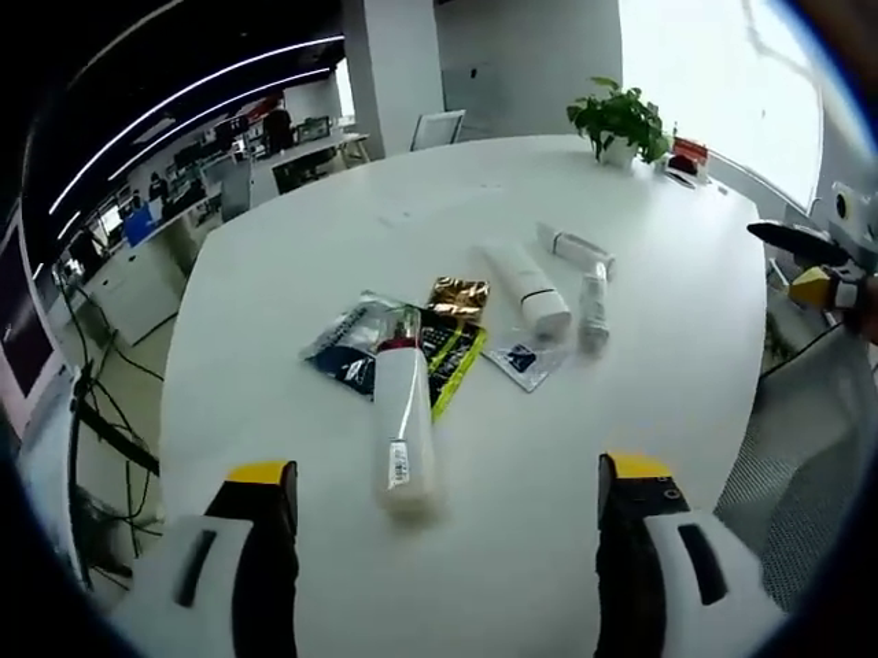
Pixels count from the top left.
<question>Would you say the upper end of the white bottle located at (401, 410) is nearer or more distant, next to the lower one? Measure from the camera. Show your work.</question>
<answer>Ends: upper (400, 306); lower (407, 512)
Axis, lower to upper (right, down, forward): (-0.10, -0.72, 0.69)
Result: more distant</answer>
